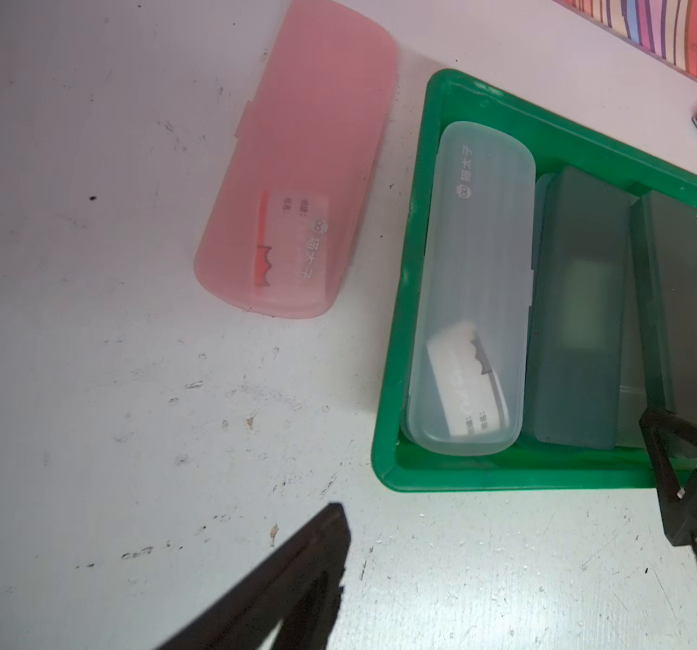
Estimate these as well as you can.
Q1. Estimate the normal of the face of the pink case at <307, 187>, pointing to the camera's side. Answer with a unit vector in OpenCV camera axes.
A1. (-0.02, -0.20, -0.98)

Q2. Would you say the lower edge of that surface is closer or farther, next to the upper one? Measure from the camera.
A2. Closer

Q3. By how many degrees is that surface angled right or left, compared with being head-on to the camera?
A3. 4 deg left

